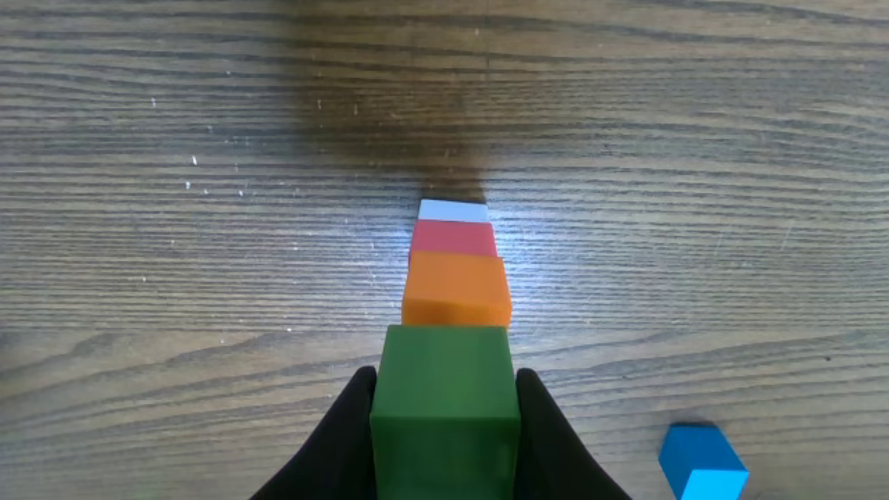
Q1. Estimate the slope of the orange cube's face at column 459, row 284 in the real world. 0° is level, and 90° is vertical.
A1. 83 degrees

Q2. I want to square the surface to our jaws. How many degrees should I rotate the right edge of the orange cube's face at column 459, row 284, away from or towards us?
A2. turn it 3 degrees towards us

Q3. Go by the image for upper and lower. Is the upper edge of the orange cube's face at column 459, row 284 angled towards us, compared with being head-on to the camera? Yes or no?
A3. no

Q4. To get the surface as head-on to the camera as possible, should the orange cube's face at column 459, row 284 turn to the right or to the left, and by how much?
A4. turn it 2 degrees left

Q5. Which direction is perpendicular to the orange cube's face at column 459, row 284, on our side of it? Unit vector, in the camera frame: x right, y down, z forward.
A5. (0.00, -0.84, -0.54)

